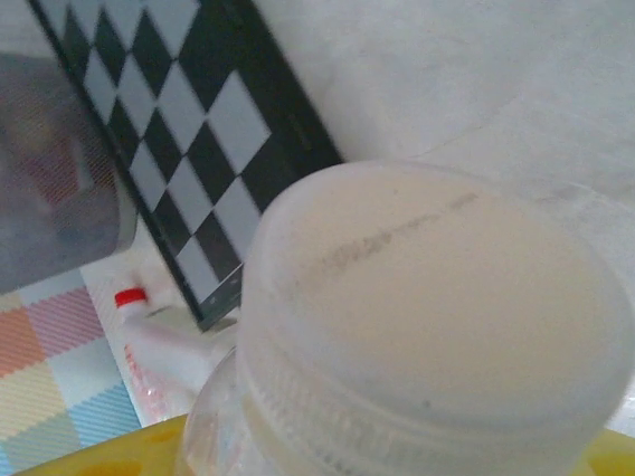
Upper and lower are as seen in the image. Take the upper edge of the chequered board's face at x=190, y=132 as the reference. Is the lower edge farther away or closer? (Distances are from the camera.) Farther away.
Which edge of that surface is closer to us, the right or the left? Right.
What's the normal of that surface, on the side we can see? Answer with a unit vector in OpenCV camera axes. (-0.70, 0.27, -0.67)
